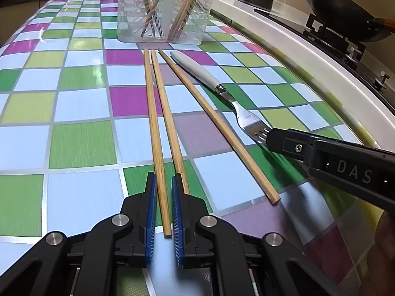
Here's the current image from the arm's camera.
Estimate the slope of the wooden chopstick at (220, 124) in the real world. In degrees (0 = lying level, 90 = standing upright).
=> 1°.
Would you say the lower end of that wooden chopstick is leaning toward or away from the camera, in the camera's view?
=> Toward.
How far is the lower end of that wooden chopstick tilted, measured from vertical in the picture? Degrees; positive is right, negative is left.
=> 38
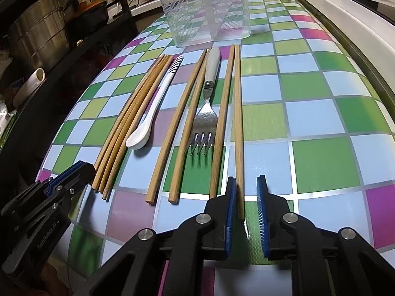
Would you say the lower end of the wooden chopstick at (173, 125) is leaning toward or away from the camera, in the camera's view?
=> Toward.
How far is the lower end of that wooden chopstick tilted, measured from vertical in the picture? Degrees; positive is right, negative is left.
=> -20
